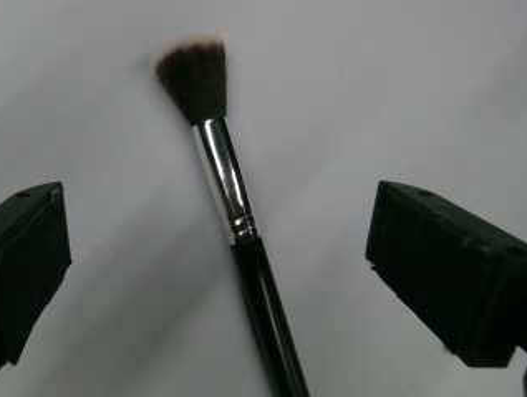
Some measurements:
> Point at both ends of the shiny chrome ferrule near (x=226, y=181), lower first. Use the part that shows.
(x=244, y=242) and (x=208, y=119)
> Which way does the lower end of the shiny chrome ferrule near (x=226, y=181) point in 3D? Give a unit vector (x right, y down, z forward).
x=0.29, y=0.96, z=-0.02
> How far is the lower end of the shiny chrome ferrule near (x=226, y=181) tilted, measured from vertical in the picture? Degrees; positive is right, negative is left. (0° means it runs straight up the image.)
17
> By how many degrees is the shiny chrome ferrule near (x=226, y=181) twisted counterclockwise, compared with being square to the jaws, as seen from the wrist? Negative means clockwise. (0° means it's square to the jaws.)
18
